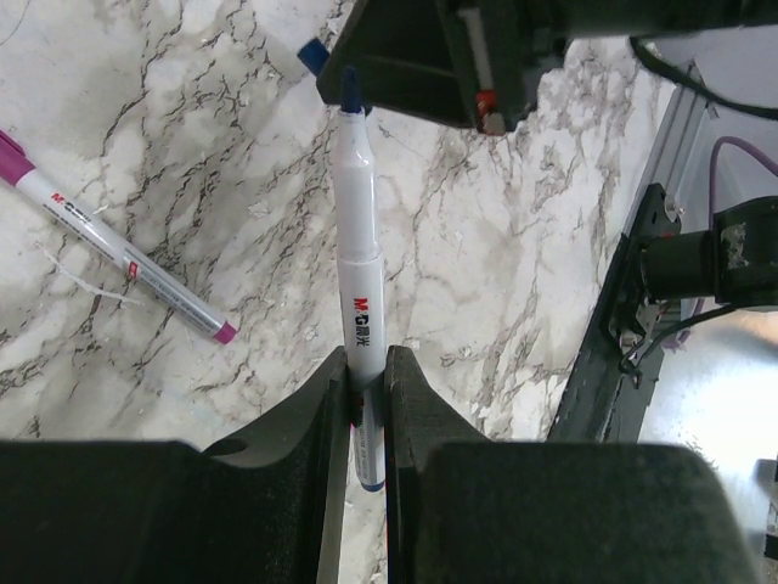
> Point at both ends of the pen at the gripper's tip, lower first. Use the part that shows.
374,491 and 347,67
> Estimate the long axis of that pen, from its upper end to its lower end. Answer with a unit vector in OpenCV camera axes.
x=0.02, y=0.85, z=0.53
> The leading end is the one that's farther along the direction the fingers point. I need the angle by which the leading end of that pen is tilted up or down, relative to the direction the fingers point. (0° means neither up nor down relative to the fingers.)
73° up
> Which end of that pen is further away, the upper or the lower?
lower
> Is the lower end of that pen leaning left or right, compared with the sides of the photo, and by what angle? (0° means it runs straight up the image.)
4° right
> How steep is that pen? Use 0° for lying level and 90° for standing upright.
28°
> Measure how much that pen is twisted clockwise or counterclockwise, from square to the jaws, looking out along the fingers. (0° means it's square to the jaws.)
1° counterclockwise
